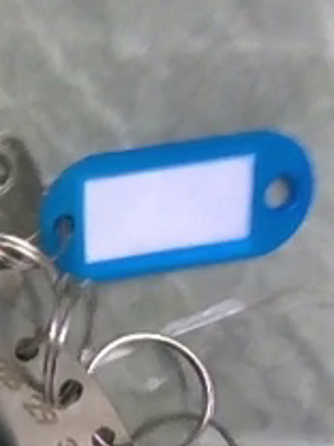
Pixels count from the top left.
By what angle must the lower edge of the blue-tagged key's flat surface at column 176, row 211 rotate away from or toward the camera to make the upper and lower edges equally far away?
Turn it toward the camera by 5°.
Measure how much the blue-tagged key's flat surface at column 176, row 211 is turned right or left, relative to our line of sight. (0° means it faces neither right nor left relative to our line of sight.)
Right by 23°.
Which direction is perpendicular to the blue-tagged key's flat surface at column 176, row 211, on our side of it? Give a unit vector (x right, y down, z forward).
x=0.38, y=0.09, z=-0.92
